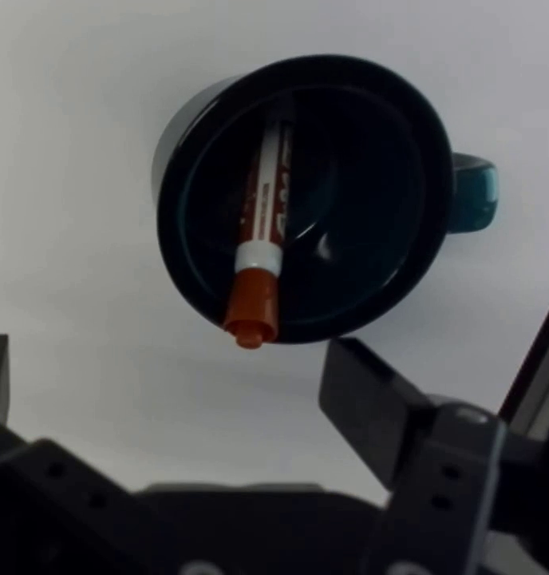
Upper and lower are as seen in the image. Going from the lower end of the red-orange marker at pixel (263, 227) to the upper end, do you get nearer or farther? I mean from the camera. Farther.
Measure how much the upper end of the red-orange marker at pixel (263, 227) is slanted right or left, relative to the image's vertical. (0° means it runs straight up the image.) Right by 8°.
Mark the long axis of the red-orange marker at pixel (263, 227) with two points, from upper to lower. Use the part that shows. (282, 98) and (246, 348)
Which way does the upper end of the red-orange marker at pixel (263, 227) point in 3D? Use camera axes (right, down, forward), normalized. [0.11, -0.88, 0.46]
